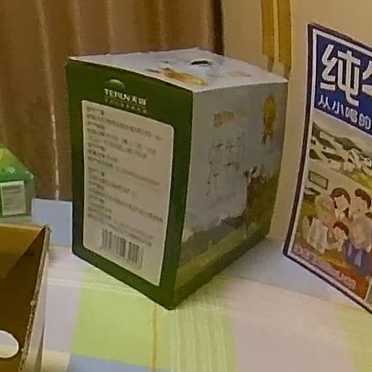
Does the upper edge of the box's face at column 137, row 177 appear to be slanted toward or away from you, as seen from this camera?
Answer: toward me
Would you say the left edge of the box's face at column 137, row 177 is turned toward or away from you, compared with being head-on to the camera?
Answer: away from me
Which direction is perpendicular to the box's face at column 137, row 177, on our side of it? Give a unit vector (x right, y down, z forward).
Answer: x=-0.47, y=0.23, z=-0.85
